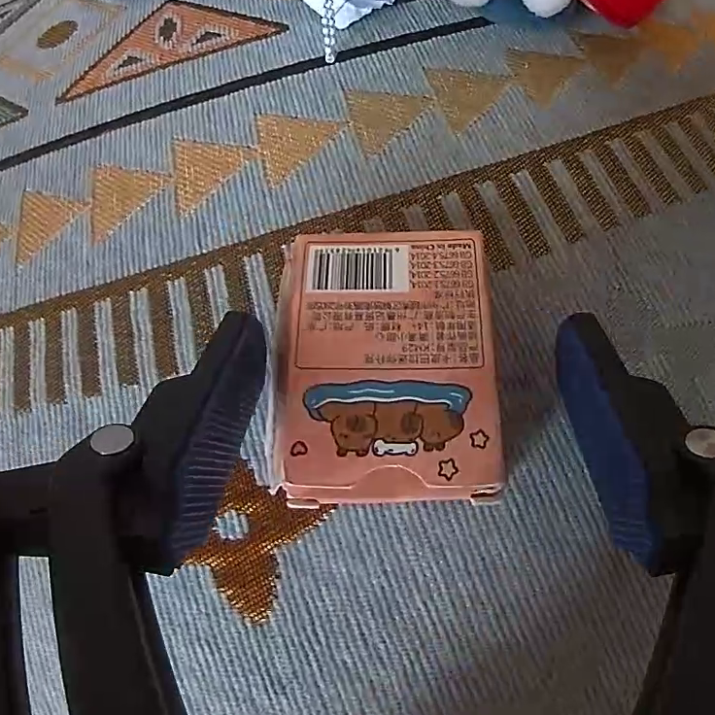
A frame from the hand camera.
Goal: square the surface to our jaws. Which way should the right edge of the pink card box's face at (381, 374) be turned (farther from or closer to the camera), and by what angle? turn it farther from the camera by 1°
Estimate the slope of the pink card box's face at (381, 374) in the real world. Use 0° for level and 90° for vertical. 1°
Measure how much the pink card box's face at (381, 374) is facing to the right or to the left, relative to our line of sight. left by 2°
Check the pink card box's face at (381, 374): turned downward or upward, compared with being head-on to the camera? up
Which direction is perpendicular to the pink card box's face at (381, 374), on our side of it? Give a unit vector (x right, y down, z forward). (-0.07, -0.32, -0.94)
